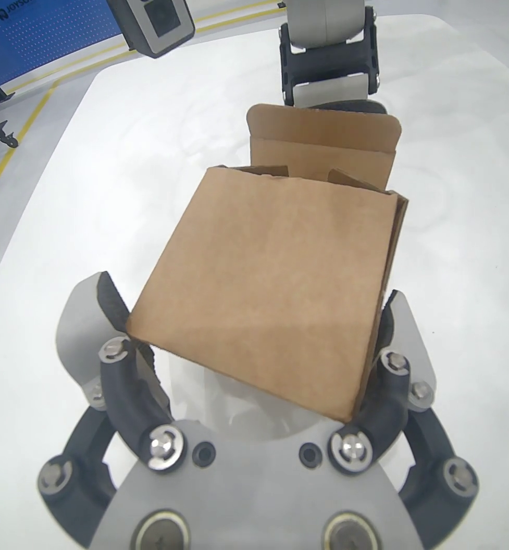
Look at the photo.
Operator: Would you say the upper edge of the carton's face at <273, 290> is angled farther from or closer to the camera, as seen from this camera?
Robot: farther
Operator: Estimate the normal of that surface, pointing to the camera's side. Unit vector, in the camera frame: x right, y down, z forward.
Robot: (-0.10, -0.36, -0.93)
